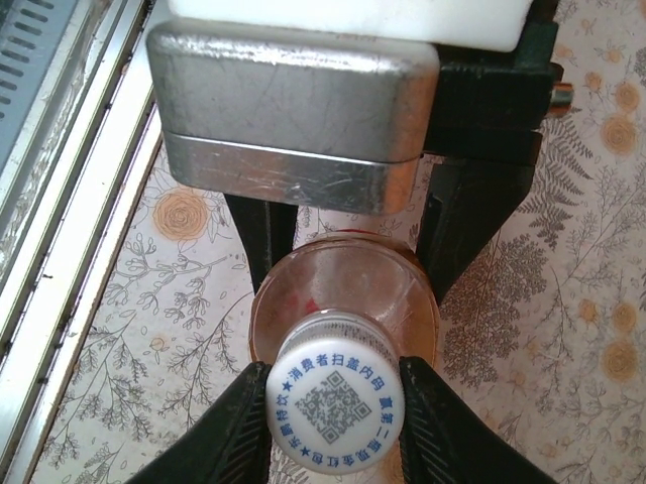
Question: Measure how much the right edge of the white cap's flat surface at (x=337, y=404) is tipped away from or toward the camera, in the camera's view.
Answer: Toward the camera by 3°.

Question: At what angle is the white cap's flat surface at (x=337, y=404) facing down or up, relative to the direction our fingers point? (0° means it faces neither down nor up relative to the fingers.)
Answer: Up by 18°.

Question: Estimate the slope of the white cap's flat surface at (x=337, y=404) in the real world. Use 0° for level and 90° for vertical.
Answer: 20°.

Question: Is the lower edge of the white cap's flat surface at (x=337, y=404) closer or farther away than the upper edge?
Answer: Farther away.

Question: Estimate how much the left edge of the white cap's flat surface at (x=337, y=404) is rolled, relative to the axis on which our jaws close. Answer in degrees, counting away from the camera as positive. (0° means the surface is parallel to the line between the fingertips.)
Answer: 4

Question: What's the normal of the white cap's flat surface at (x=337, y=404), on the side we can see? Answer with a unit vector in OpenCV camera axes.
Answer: [-0.08, 0.14, -0.99]

